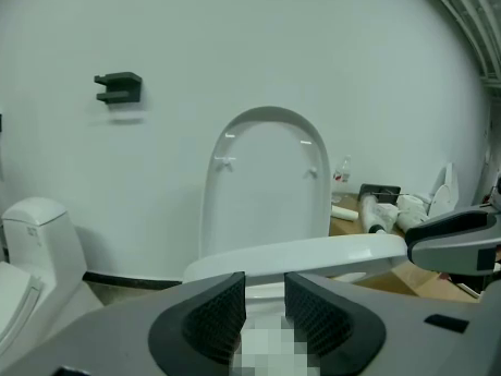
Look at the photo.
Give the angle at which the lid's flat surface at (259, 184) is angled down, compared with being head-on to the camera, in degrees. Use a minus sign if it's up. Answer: 6
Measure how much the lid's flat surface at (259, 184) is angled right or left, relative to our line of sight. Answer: 8° right.
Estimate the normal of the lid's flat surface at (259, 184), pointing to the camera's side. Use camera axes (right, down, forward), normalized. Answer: (0.09, 0.12, -0.99)
